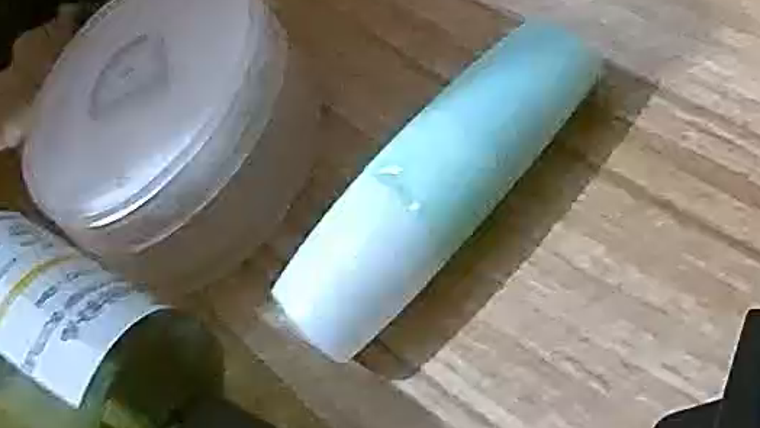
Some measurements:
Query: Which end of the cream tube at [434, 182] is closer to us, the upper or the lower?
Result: the lower end
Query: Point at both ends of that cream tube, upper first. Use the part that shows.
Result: [572, 31] and [305, 339]
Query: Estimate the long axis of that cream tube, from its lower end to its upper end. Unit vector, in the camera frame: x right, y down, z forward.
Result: [0.67, -0.74, 0.12]
